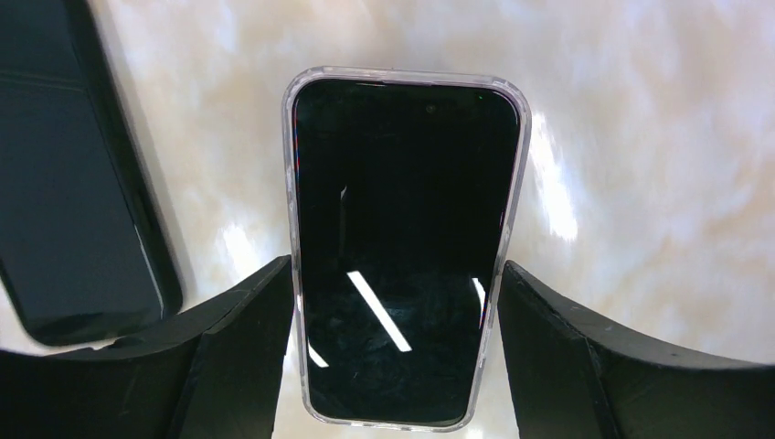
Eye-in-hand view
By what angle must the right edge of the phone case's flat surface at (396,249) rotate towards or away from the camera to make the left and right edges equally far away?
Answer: Turn it away from the camera by 4°
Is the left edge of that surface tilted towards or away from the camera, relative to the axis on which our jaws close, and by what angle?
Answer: Away by 4°
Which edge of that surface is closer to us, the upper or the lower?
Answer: Upper
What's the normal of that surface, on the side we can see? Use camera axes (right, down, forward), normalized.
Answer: (-0.08, 0.42, -0.90)
